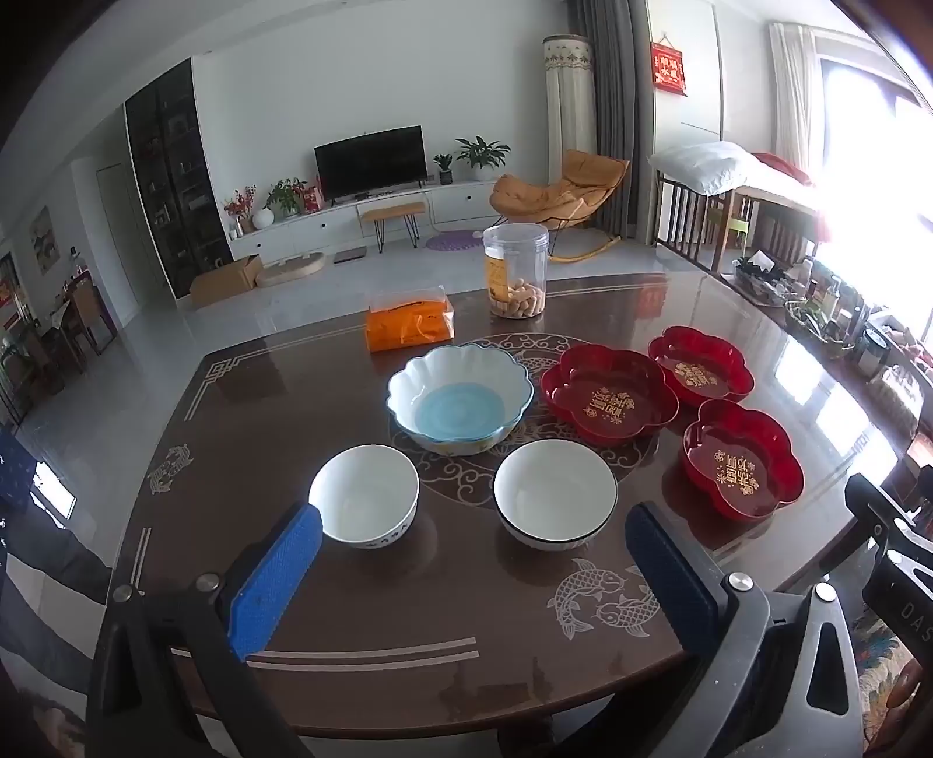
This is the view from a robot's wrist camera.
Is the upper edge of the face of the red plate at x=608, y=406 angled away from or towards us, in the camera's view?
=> away
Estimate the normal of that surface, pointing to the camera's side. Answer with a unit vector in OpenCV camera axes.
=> x=-0.09, y=-0.76, z=-0.65
